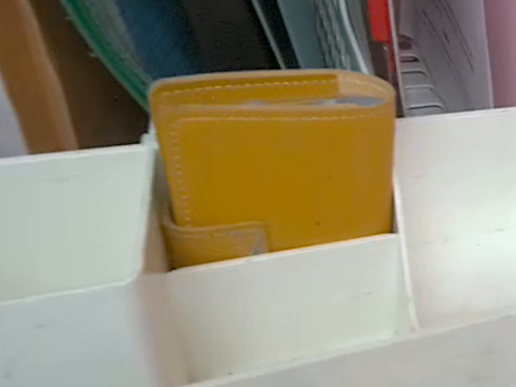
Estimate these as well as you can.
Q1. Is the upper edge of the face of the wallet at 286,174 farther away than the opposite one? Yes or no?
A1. no

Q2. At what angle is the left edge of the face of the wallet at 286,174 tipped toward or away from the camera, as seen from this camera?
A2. 0°

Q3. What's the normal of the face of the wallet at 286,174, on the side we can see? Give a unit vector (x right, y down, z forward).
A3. x=-0.03, y=0.57, z=-0.82

